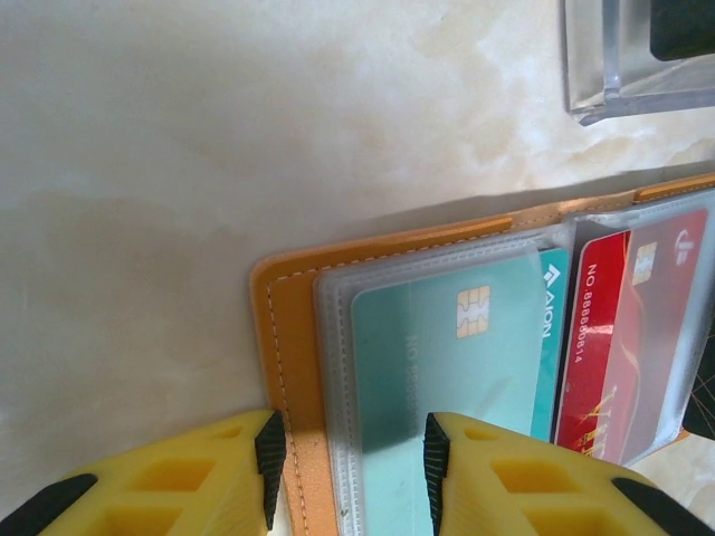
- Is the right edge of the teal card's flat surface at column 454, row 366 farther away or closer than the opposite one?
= Farther away.
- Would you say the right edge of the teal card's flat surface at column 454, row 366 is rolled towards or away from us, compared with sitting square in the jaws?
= Away.
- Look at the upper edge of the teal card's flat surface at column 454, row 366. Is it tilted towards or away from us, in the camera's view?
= Towards.
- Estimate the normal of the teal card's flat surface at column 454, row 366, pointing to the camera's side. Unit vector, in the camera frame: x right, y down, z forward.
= [0.41, 0.29, -0.86]
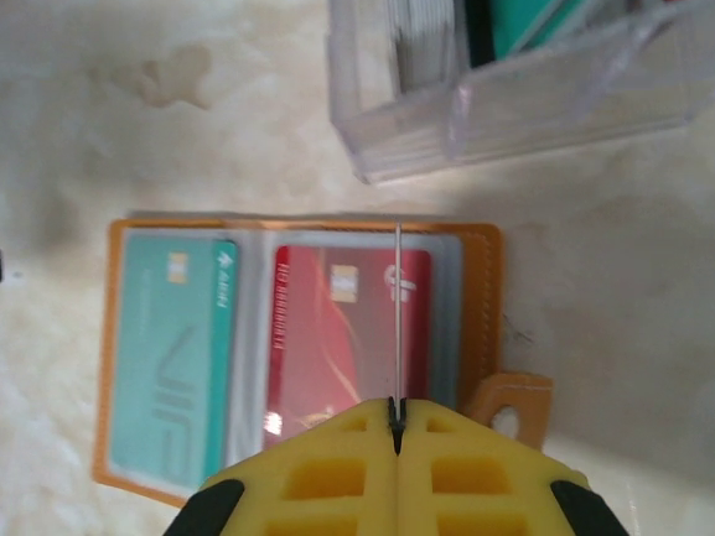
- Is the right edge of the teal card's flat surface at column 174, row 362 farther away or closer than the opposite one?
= Closer.
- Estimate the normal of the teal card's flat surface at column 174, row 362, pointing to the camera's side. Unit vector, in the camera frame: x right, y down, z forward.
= [-0.48, -0.02, -0.88]
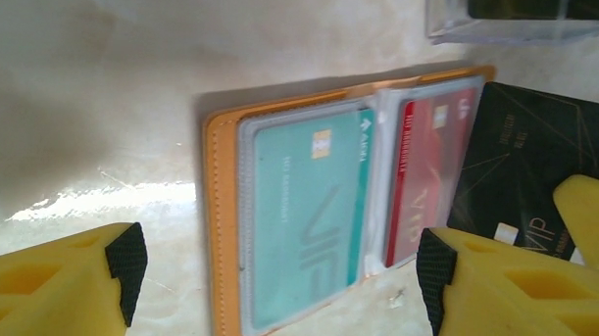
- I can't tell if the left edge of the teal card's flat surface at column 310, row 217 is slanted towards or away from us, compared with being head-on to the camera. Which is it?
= Towards.
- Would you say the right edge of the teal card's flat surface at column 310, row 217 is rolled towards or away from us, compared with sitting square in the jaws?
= Away.
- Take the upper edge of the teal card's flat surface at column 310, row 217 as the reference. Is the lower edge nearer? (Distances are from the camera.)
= No.
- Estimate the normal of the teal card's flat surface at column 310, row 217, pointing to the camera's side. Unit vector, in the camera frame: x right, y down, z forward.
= [0.54, 0.40, -0.74]
